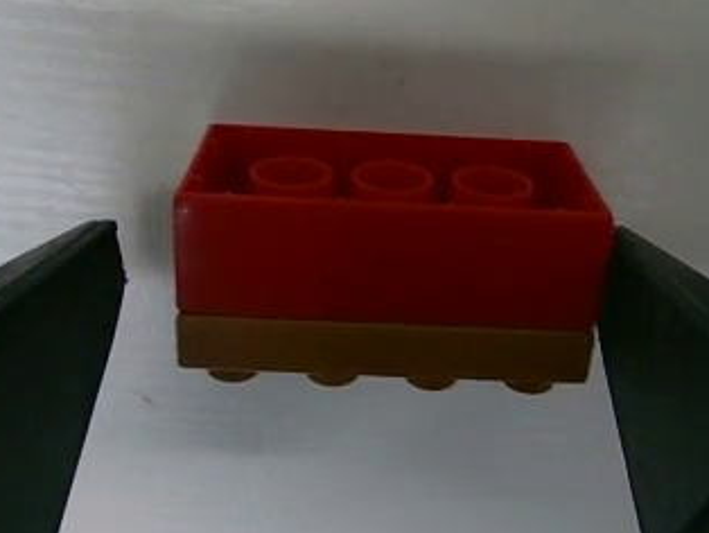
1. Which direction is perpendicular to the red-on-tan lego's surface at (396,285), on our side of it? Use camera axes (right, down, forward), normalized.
(-0.01, 0.47, -0.88)
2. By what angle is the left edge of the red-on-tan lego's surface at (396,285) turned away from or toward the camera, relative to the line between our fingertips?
2° toward the camera.
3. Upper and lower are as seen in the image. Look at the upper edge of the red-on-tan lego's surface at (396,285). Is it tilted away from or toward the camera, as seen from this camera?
Toward the camera.
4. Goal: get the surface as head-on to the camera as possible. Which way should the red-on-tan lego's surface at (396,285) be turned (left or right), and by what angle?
Turn it 2° left.
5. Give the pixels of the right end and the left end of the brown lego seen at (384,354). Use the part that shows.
(593,363) and (177,344)
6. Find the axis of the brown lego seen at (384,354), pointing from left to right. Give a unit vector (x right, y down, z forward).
(1.00, 0.05, 0.02)
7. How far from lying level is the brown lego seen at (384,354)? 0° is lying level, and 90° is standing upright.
1°.
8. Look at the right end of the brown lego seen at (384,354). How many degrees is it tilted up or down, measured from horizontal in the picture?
3° down.
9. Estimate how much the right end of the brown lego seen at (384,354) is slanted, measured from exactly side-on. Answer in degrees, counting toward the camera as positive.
-4
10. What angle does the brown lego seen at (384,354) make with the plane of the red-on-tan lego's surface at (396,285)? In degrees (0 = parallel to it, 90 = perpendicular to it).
0°.
